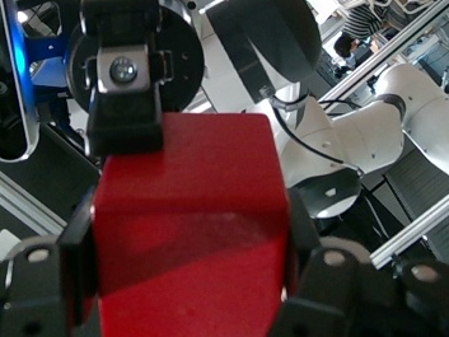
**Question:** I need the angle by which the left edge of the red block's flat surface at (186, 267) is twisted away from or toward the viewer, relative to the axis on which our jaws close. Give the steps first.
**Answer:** Normal (right, down, forward): (0.02, 0.52, -0.86)
Line between the fingertips: (1.00, -0.01, -0.01)
Result: 2 degrees toward the viewer

